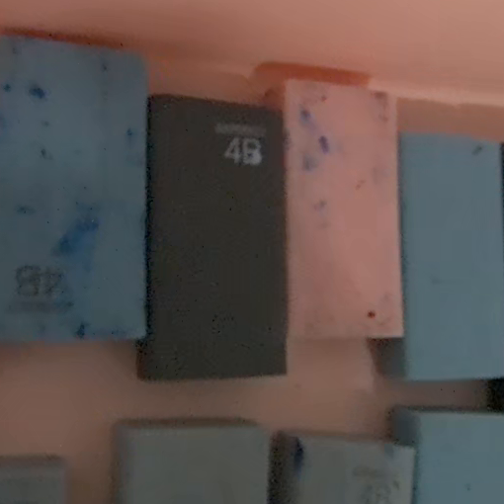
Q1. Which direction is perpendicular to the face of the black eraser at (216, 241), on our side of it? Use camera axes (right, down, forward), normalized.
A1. [0.43, -0.05, -0.90]

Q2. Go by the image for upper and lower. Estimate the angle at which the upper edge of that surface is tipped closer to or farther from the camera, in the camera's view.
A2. 4 degrees farther from the camera.

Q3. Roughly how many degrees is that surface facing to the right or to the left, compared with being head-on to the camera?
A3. 22 degrees to the right.

